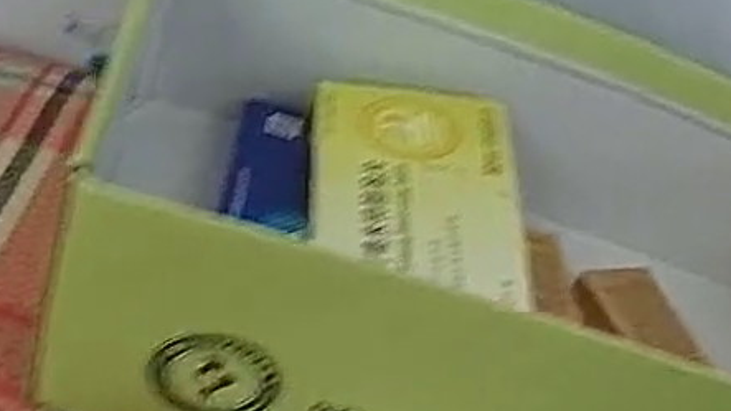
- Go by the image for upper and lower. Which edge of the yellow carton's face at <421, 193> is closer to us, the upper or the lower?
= the lower edge
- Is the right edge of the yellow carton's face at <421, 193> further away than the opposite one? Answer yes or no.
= yes
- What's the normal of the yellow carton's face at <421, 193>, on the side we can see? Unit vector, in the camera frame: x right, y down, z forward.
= [0.13, -0.77, -0.63]
